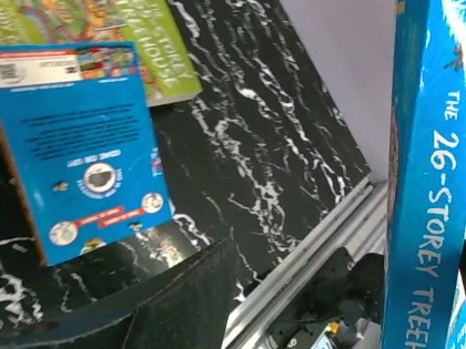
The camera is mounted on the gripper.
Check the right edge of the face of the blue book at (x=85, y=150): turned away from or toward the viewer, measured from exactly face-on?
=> away
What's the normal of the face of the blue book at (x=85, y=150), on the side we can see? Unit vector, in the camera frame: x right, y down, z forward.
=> [0.61, 0.08, -0.79]
